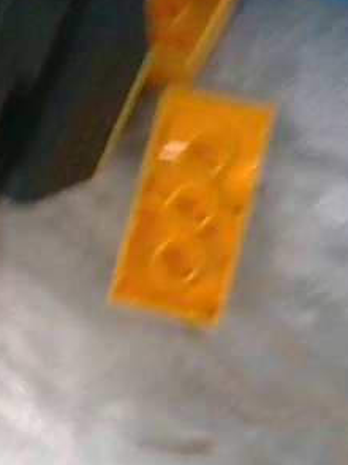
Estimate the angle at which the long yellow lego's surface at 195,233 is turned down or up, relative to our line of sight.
Up by 16°
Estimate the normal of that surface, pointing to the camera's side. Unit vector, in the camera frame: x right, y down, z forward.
[0.03, -0.28, -0.96]
